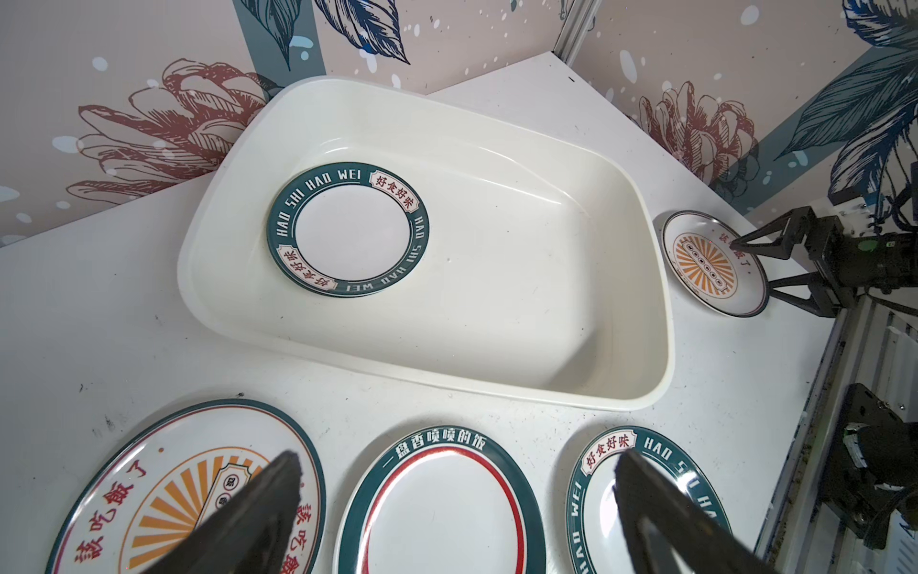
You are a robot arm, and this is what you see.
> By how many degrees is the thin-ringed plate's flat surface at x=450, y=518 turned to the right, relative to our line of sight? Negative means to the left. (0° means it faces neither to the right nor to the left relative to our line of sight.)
12
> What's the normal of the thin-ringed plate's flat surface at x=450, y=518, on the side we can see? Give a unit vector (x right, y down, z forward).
x=0.22, y=-0.37, z=-0.90
